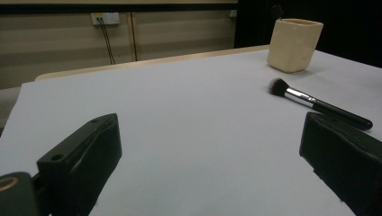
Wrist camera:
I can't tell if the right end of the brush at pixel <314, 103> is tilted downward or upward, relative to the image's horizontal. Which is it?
downward
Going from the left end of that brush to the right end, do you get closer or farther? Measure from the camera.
closer
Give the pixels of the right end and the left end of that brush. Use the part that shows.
<371, 127> and <269, 83>
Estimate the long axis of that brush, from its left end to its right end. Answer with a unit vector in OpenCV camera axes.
x=0.65, y=0.45, z=-0.60
